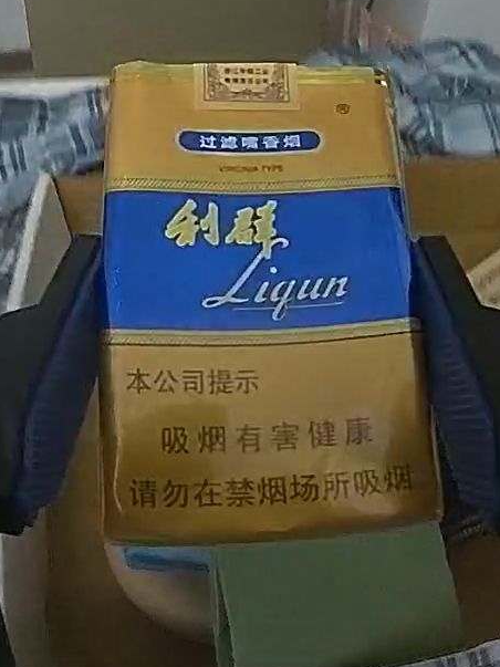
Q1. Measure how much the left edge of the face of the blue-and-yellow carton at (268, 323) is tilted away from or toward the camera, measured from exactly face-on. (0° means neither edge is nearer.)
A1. Toward the camera by 5°

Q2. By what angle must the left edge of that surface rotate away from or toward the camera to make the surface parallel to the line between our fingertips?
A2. Turn it away from the camera by 3°

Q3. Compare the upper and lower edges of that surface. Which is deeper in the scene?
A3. The upper edge

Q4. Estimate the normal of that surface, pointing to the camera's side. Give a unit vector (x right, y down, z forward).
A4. (0.05, -0.18, -0.98)

